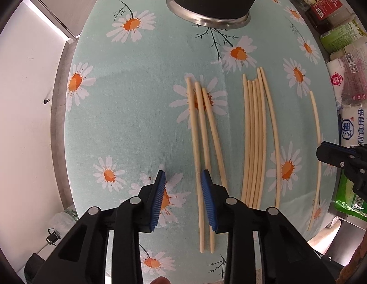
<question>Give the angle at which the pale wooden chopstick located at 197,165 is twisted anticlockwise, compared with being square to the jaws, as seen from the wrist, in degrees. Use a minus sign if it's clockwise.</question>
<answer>6</answer>
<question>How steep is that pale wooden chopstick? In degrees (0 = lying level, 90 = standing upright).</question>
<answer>1 degree.</answer>
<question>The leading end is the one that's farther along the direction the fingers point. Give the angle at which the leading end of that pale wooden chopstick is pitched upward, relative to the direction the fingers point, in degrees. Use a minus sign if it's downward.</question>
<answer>75</answer>
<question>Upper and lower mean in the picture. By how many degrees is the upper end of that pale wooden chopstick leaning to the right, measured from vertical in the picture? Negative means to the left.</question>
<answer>-5</answer>
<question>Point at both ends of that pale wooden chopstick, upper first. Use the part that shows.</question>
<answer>188,77 and 202,252</answer>
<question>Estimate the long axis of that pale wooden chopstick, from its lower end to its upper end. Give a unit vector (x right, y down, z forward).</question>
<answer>[-0.09, -1.00, -0.03]</answer>
